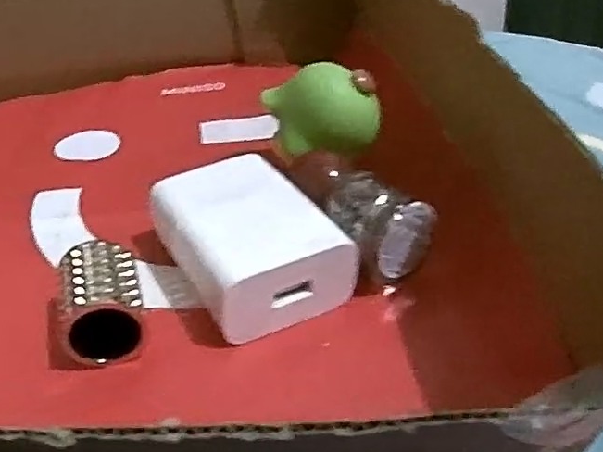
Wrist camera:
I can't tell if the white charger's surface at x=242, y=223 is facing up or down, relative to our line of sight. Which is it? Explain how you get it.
Normal (right, down, forward): x=0.01, y=-0.80, z=-0.61
Result: Up.

